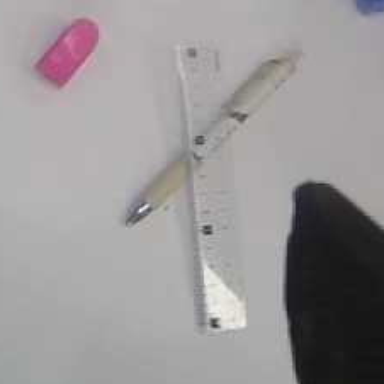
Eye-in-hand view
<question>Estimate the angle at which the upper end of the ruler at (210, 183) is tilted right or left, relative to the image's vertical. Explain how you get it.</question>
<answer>Ends: upper (196, 45); lower (225, 332)
Result: 6 degrees left</answer>
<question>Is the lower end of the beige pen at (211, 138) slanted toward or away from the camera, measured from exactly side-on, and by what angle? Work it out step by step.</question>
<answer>Ends: lower (127, 224); upper (295, 52)
Axis, upper to lower (right, down, forward): (-0.68, 0.70, -0.22)
Result: 17 degrees toward</answer>
